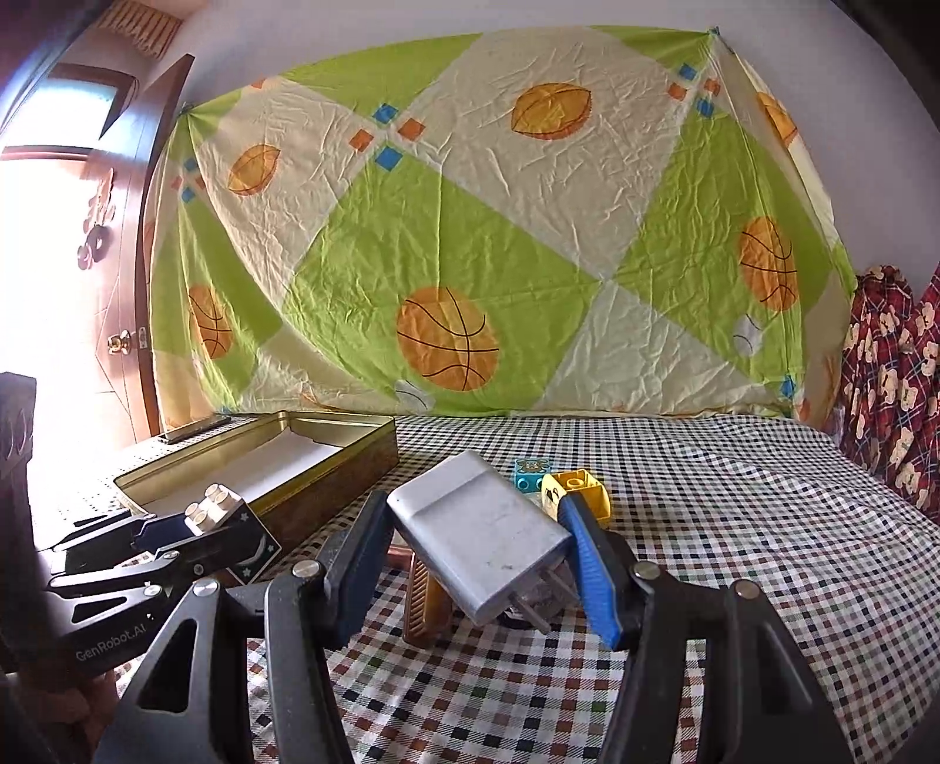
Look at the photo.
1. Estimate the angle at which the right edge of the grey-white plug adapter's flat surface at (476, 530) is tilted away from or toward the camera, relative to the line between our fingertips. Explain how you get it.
Normal (right, down, forward): x=-0.01, y=-0.82, z=-0.57
Line between the fingertips: x=1.00, y=0.00, z=-0.01
Result: 0 degrees
